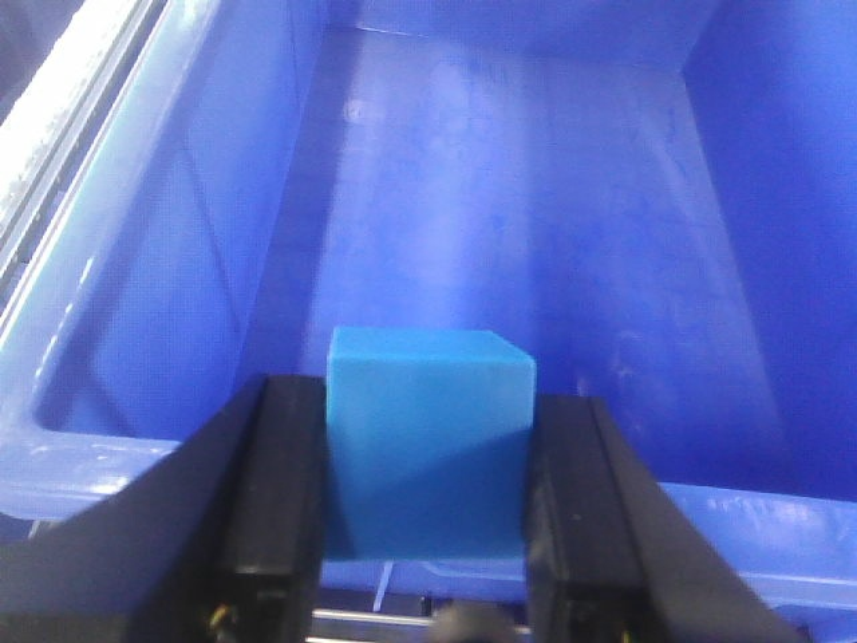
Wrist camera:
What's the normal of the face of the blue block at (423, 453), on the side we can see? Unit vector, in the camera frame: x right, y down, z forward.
(0.07, 0.33, -0.94)
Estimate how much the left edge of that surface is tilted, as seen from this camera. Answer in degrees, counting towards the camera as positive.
4
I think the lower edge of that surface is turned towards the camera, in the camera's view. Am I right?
No.
